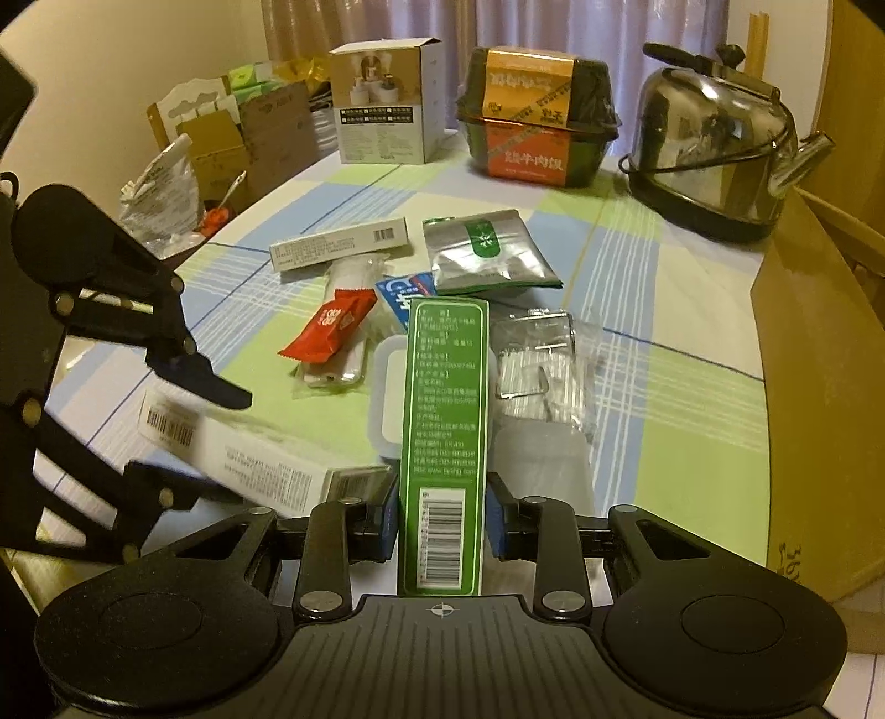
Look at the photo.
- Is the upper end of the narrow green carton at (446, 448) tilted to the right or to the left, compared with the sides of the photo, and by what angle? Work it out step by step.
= Ends: upper (451, 297); lower (441, 597)
Result: To the right by 2°.
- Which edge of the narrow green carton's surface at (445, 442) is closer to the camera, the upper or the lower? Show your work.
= Normal (right, down, forward): (0.00, -0.34, -0.94)
Result: The lower edge.
